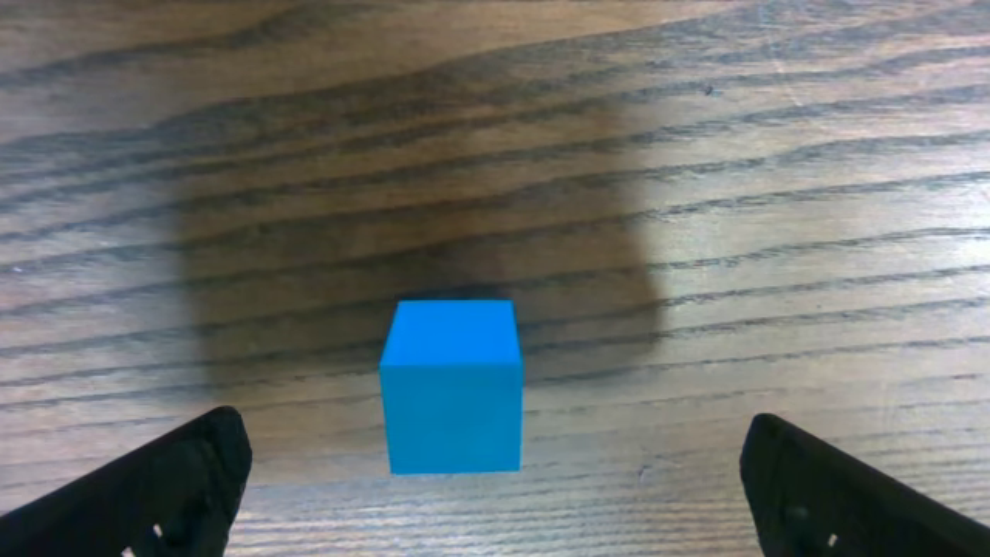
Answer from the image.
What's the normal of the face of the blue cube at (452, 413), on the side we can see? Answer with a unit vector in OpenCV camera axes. x=0.06, y=0.31, z=-0.95
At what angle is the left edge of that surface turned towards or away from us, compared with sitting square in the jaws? 4° towards.
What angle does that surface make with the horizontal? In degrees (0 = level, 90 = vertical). 4°.
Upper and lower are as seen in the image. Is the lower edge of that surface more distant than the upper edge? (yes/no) Yes.
